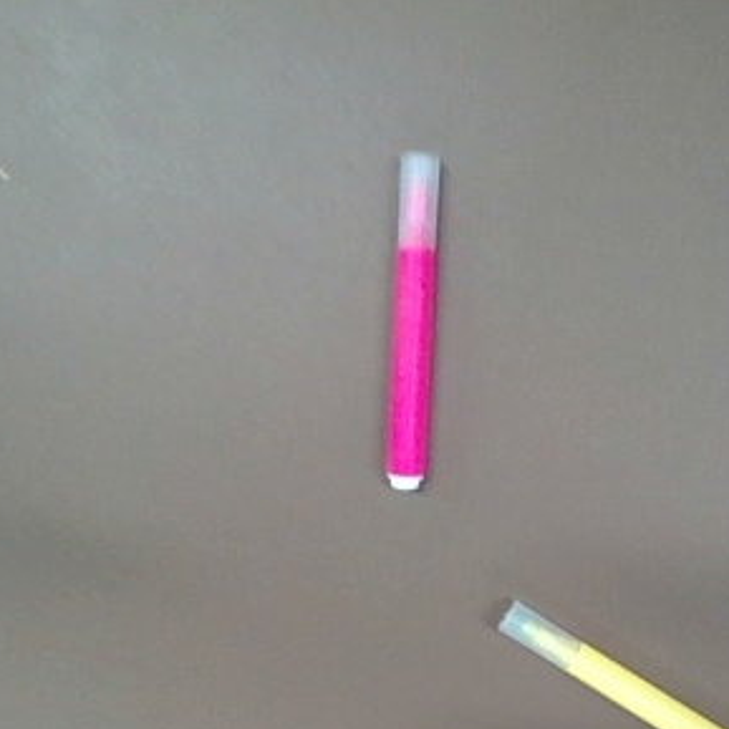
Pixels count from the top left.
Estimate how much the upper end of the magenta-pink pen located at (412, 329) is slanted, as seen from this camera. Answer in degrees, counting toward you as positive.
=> 1
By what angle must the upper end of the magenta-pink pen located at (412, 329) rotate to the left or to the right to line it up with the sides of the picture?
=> turn it 2° left
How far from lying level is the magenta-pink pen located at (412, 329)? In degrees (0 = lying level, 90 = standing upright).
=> 1°
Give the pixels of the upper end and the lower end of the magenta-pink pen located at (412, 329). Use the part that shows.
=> (419, 154) and (406, 490)
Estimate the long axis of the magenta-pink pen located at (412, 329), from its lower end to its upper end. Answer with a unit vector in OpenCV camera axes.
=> (0.03, -1.00, -0.06)
